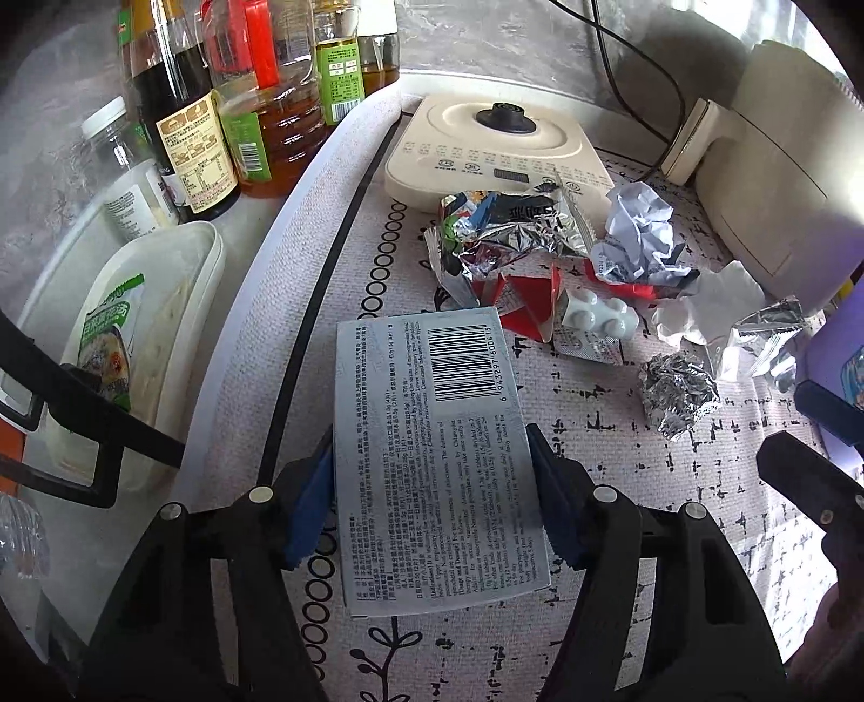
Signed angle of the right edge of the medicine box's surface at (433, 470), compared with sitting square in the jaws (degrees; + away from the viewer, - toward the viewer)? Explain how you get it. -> Normal (right, down, forward): [0.00, -0.48, -0.88]
Line between the fingertips: [1.00, 0.01, 0.02]
Result: -1
